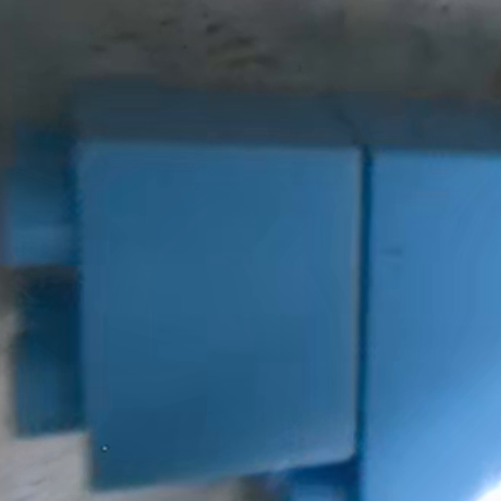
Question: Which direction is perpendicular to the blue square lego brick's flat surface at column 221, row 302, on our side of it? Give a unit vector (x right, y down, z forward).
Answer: x=-0.05, y=0.34, z=-0.94

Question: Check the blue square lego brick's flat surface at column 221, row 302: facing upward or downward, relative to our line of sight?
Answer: Down

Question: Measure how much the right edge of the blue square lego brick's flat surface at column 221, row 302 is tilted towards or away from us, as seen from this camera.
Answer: Towards by 3 degrees

